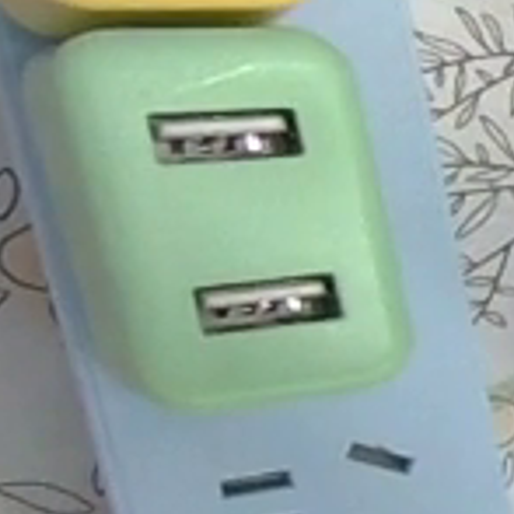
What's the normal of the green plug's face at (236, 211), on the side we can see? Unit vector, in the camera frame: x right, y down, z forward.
x=0.12, y=0.03, z=-0.99
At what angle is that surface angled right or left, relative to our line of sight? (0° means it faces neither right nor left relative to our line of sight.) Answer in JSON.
{"direction": "right", "degrees": 6}
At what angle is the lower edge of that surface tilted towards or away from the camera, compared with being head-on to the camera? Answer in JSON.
{"direction": "none", "degrees": 0}
